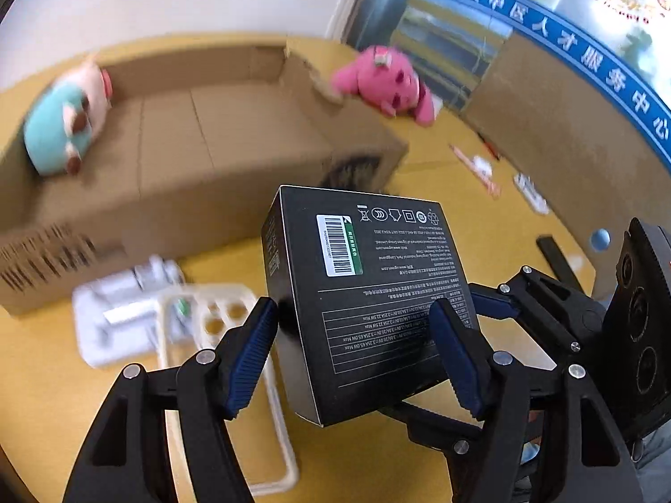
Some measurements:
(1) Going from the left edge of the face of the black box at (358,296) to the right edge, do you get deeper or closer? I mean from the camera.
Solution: Deeper.
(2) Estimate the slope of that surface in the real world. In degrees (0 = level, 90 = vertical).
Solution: 16 degrees.
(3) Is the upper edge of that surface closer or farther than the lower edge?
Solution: Farther.
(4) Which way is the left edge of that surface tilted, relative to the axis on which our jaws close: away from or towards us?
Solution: Towards.
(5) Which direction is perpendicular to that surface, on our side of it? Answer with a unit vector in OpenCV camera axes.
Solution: [0.40, -0.30, -0.86]
